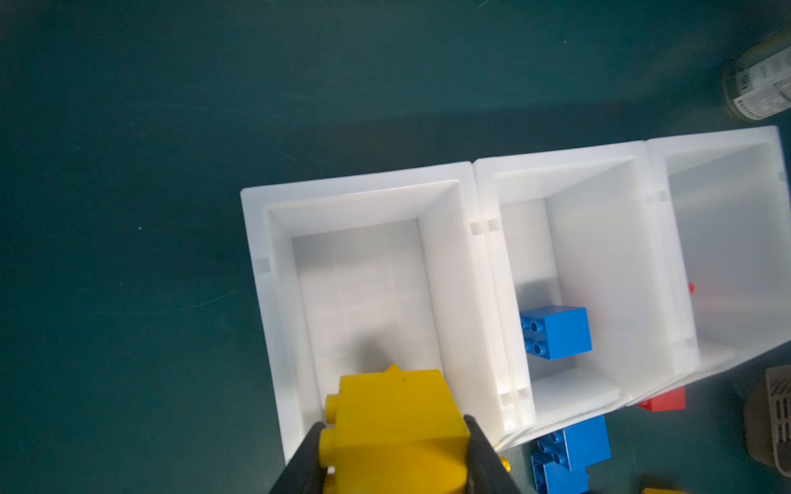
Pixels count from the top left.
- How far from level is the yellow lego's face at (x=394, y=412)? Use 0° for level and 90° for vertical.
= 72°
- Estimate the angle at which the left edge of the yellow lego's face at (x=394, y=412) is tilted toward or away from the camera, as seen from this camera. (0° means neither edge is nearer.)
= 2° toward
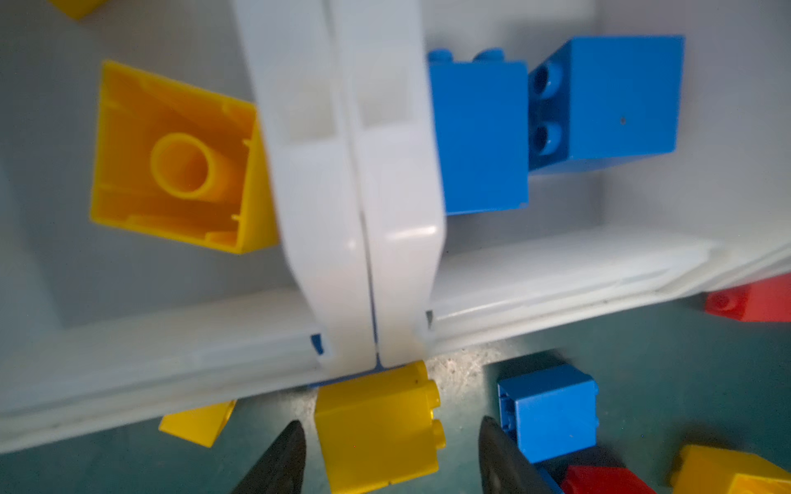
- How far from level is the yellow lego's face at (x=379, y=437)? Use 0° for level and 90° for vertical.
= 3°
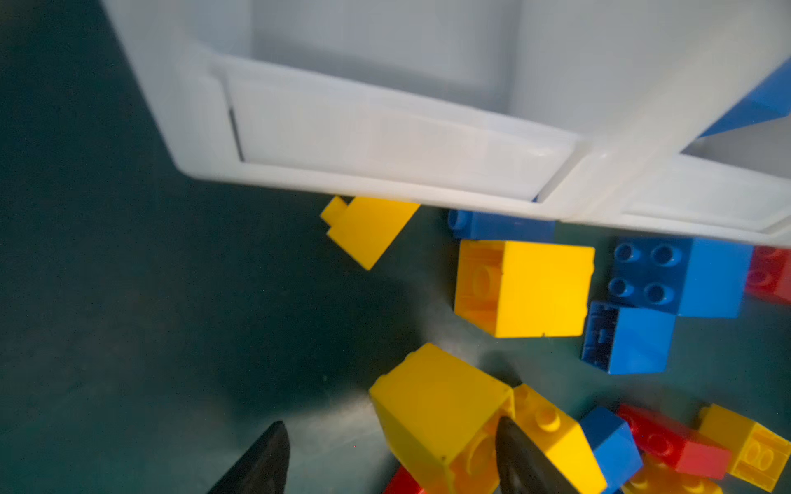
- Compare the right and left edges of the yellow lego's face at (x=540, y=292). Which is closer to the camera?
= left
